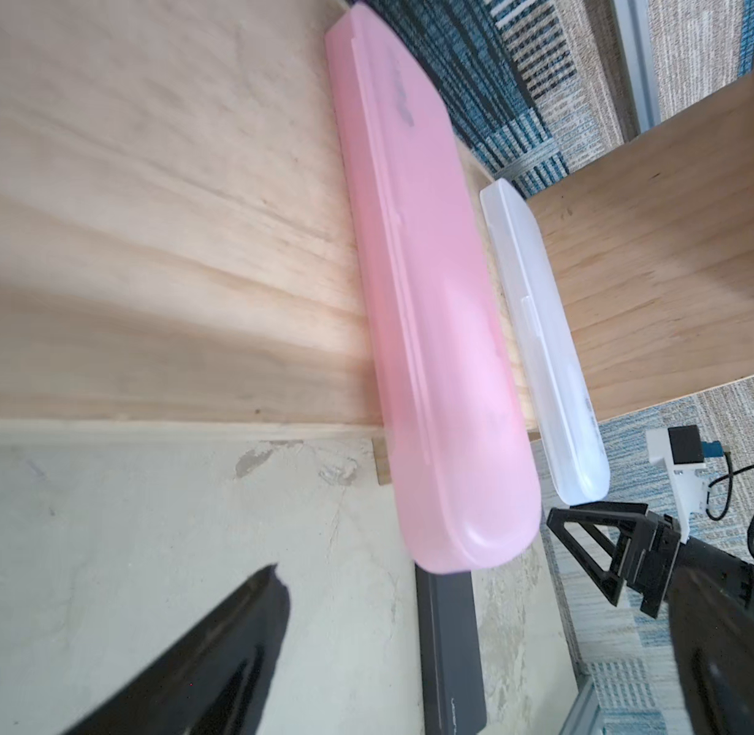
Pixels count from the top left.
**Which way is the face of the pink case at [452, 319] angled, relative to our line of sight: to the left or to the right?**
Right

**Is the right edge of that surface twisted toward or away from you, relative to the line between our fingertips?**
Away

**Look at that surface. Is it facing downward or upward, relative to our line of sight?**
Up

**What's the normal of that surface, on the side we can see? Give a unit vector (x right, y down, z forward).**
x=0.70, y=-0.32, z=-0.64

